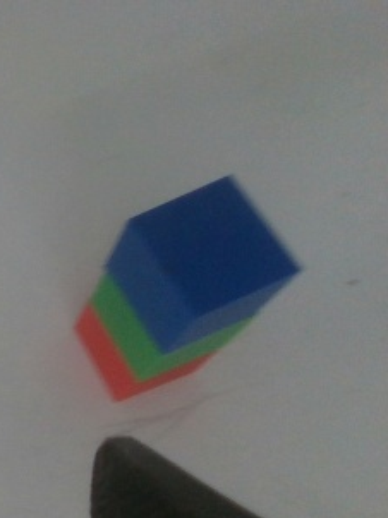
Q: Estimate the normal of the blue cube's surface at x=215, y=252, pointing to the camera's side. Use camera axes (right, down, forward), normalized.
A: (0.25, -0.36, -0.90)
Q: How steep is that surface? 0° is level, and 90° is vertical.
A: 4 degrees
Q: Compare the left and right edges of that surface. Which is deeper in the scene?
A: Right
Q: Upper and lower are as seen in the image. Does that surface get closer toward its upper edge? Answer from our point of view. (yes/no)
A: No
